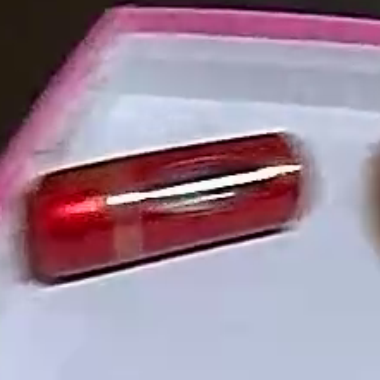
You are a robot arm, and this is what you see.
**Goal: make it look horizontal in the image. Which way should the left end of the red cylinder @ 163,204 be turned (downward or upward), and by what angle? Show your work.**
Ends: left 18,238; right 309,175
Result: turn it 12° upward

